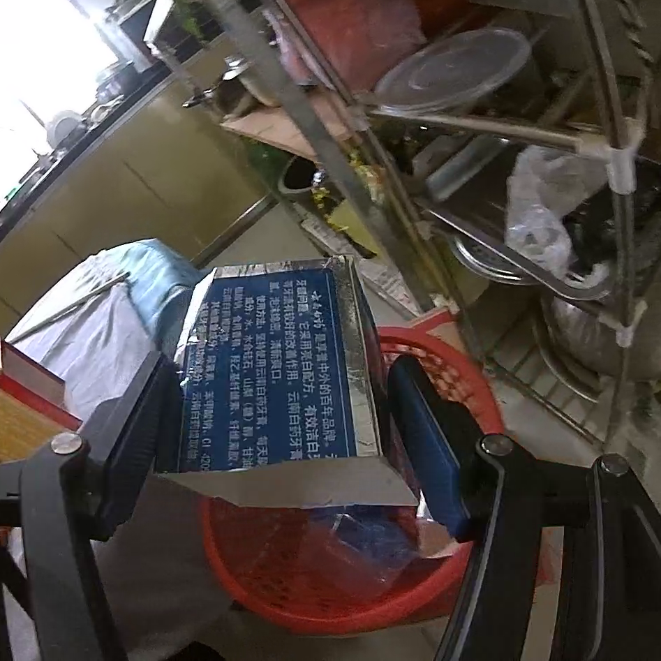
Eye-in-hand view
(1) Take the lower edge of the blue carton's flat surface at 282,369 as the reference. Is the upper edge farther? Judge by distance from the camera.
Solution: Yes.
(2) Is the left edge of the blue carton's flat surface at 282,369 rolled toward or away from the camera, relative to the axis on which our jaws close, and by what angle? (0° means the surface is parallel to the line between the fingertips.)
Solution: Away by 10 degrees.
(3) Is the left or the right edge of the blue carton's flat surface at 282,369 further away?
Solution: Left.
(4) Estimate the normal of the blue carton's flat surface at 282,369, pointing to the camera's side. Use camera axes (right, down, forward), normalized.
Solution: (-0.07, -0.58, -0.81)
